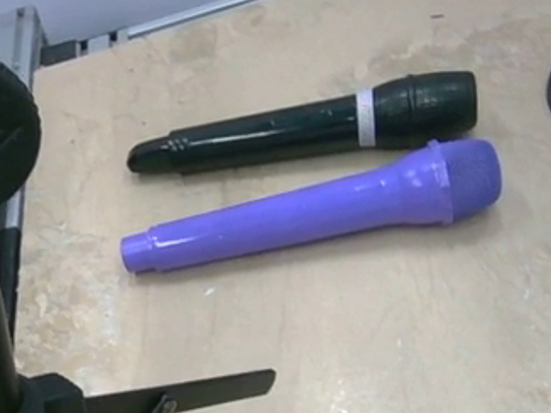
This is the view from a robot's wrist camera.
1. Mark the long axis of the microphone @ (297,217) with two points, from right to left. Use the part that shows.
(499,169) and (122,258)
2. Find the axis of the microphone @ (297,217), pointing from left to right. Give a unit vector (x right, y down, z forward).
x=0.97, y=-0.22, z=-0.10
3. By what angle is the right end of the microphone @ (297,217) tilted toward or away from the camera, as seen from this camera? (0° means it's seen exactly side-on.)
Toward by 5 deg
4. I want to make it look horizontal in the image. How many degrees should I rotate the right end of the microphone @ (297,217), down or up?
Turn it down by 13 deg
